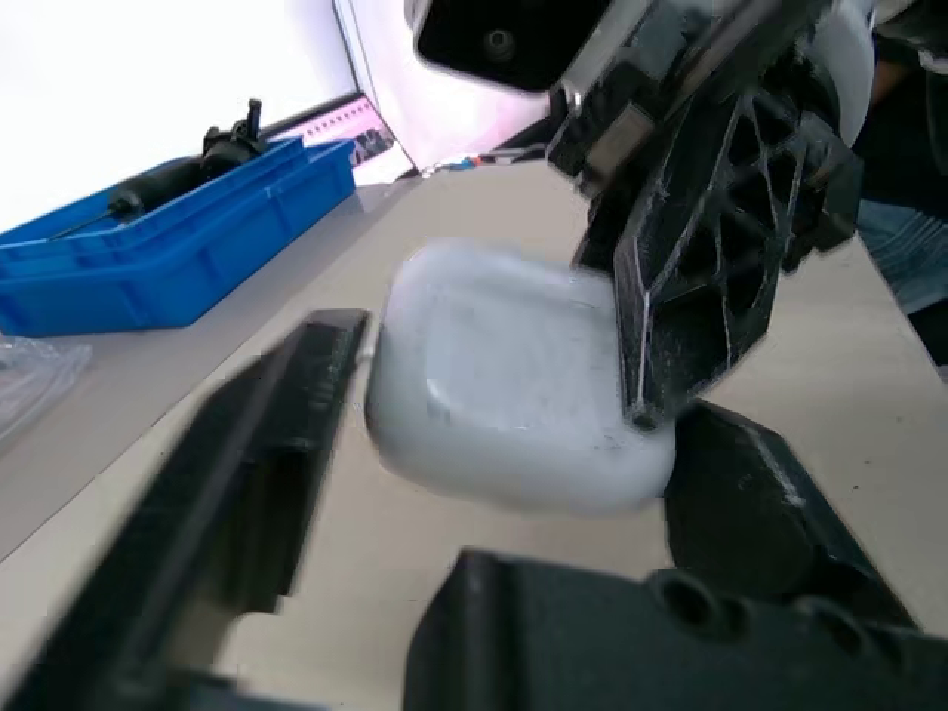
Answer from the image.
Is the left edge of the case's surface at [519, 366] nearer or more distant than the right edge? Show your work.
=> Normal (right, down, forward): x=0.17, y=-0.46, z=-0.87
Result: nearer
